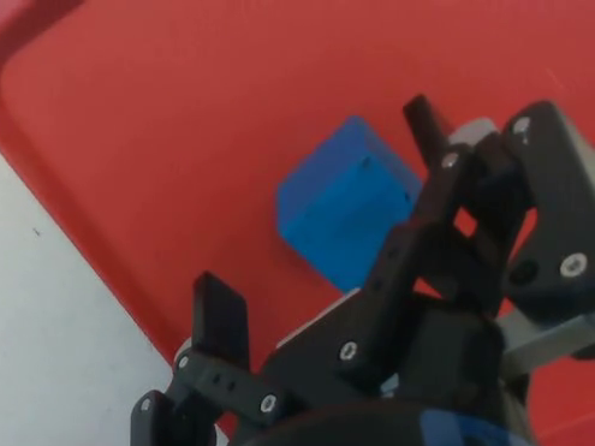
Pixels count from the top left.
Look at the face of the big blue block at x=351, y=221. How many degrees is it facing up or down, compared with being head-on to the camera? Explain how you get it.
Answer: Normal (right, down, forward): [0.05, 0.51, -0.86]
Result: 31° down
